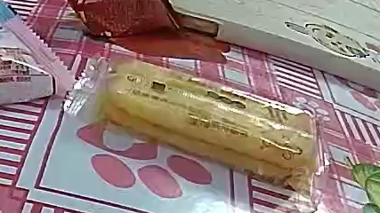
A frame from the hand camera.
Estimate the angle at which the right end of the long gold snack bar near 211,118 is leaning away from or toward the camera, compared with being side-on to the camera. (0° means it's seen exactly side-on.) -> 3 deg away from the camera
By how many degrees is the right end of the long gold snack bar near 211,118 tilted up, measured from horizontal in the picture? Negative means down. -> -20
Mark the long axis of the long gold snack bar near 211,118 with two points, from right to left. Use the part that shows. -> 319,161 and 100,83
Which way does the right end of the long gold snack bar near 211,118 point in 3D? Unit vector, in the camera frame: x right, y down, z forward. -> x=0.95, y=0.30, z=0.01
